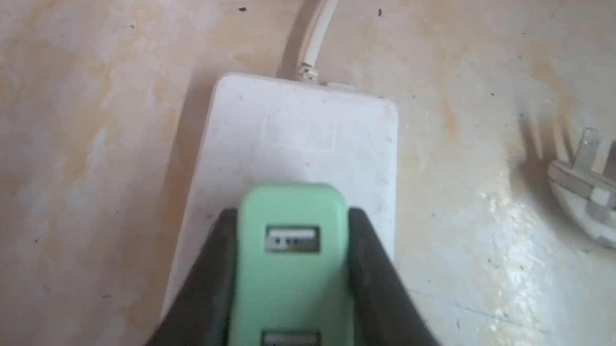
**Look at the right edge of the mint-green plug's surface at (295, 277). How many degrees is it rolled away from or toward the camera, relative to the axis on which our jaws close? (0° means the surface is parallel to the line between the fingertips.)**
Toward by 4 deg.

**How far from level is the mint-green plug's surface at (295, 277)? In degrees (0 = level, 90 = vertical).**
4 deg.

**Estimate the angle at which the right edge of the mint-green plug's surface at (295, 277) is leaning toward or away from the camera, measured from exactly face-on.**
Toward by 3 deg.

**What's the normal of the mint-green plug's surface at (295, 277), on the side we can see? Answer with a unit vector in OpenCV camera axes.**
x=-0.01, y=0.00, z=-1.00

